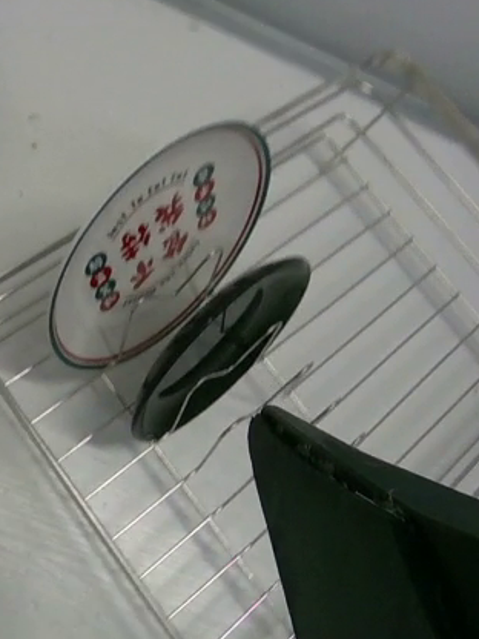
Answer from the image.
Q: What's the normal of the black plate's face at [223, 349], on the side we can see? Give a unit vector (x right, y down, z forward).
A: [0.64, 0.60, -0.47]
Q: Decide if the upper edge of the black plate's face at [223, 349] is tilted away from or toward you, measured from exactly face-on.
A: Toward me
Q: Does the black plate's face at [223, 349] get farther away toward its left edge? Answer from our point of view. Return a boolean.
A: False
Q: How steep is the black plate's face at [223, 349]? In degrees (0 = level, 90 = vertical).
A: 61 degrees
